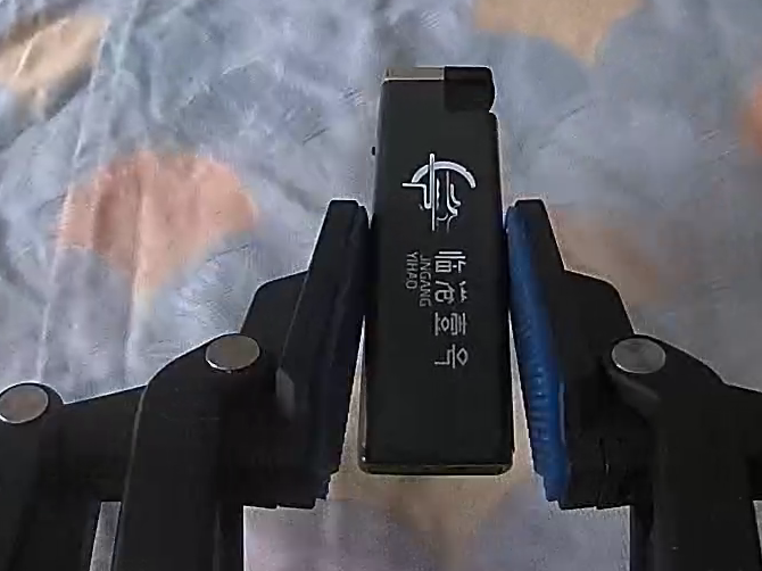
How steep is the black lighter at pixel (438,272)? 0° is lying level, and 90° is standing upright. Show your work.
Ends: lower (440,474); upper (435,68)
Axis, upper to lower (right, down, forward): (-0.04, 0.90, -0.43)
Up: (-0.07, -0.45, -0.89)
Result: 1°
